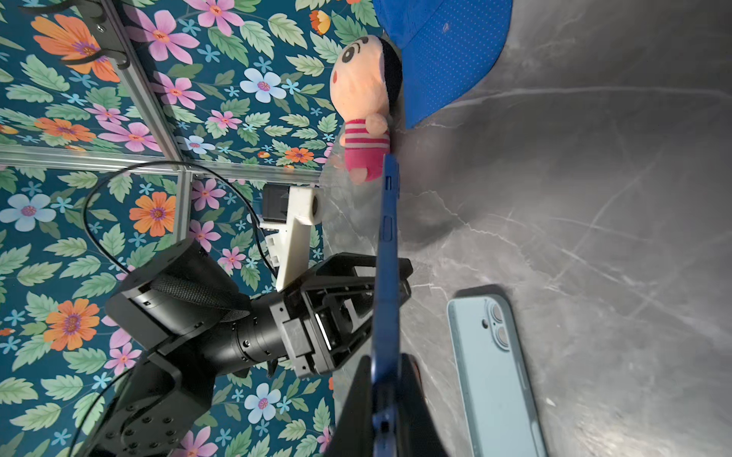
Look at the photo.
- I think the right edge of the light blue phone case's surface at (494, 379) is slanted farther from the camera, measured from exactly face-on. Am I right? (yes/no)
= No
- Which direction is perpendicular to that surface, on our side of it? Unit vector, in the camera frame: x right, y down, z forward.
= x=-0.92, y=0.02, z=-0.38
